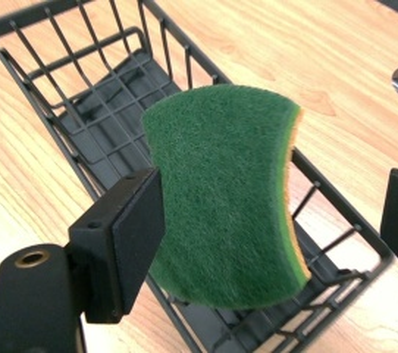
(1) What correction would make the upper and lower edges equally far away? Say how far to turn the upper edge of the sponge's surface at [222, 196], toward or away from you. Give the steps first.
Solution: Normal (right, down, forward): x=-0.45, y=0.00, z=-0.89
Result: Turn it away from me by 4°.
